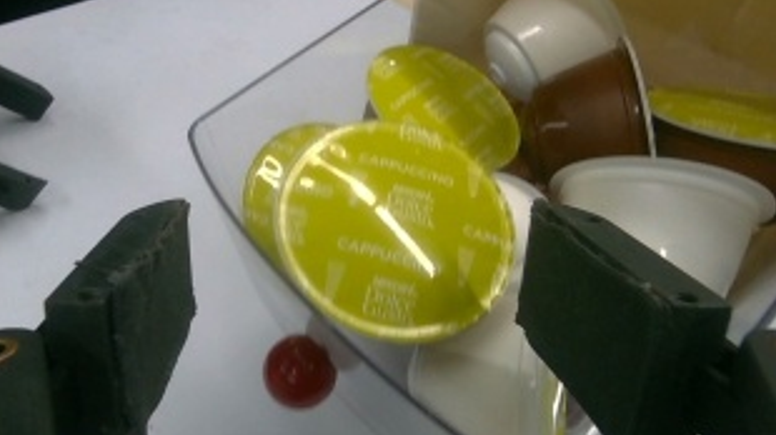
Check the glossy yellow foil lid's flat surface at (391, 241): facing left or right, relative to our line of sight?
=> right
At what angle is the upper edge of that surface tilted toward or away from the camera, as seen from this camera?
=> away by 20°
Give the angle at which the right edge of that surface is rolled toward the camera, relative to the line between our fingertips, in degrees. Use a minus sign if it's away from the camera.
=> -2
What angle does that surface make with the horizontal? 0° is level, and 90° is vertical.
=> 20°
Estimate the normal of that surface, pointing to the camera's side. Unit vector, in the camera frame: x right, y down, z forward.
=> x=0.18, y=-0.37, z=-0.91
